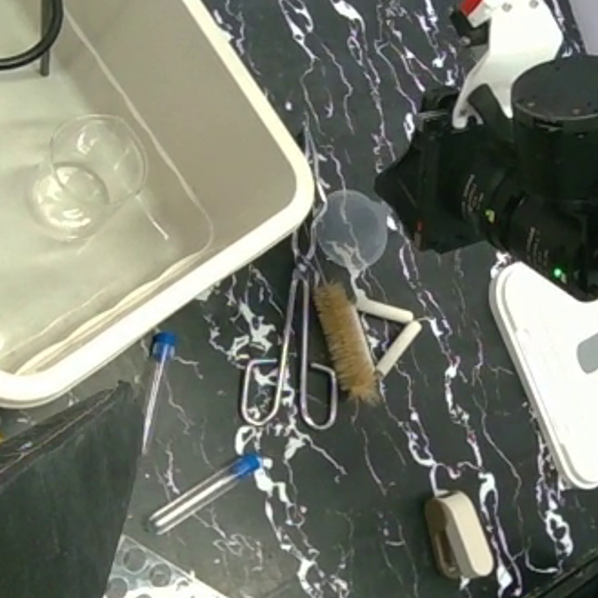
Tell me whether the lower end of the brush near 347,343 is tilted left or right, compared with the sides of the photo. right
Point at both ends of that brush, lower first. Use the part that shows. 367,404 and 327,282
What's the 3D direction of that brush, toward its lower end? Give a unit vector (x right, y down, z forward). [0.30, 0.94, -0.13]
